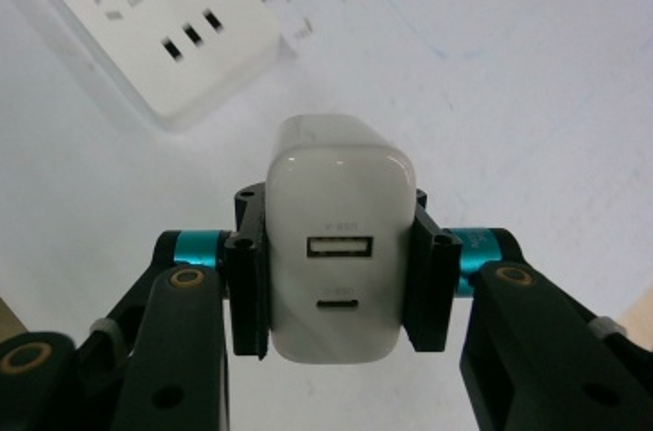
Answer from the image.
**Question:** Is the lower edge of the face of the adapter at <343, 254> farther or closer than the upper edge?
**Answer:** Farther

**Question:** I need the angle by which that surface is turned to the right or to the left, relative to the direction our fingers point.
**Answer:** 1° left

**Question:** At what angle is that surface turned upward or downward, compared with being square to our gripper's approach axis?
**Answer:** 1° down

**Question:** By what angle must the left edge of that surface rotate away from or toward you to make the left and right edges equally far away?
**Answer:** Turn it 8° away from me

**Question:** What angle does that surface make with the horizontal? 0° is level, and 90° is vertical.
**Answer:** 25°

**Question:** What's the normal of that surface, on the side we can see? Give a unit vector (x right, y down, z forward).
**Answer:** [0.09, 0.31, -0.95]

